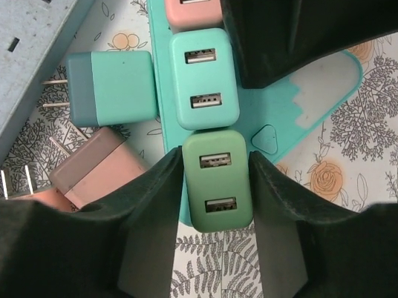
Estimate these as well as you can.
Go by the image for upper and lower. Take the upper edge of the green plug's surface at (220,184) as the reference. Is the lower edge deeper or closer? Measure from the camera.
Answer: deeper
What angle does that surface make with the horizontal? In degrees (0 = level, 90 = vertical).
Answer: 8°
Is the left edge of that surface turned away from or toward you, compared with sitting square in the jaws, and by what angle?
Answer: 4° toward me
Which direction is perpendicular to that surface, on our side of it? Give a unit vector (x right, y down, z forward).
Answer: (-0.01, 0.08, -1.00)
